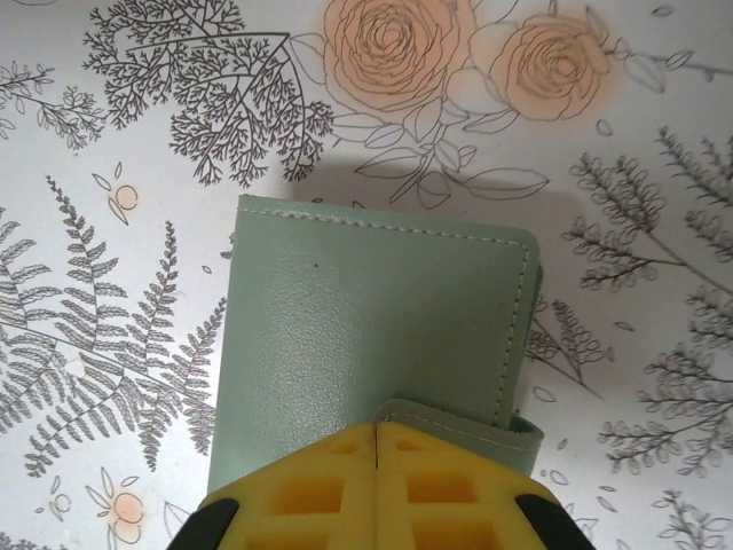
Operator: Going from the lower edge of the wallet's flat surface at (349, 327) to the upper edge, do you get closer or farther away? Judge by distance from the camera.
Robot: Closer
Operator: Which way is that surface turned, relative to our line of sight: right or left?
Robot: Left
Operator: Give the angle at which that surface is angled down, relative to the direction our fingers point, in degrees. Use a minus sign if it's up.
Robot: -19
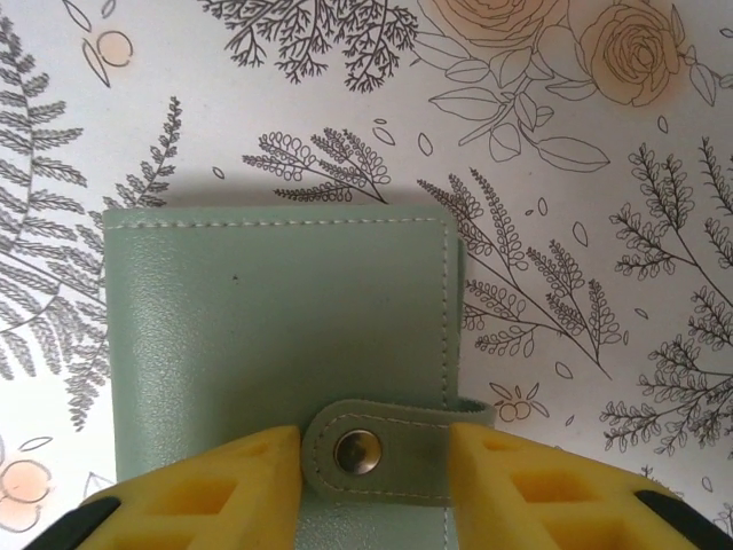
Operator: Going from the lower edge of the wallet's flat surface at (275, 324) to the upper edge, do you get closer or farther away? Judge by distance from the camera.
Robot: Closer
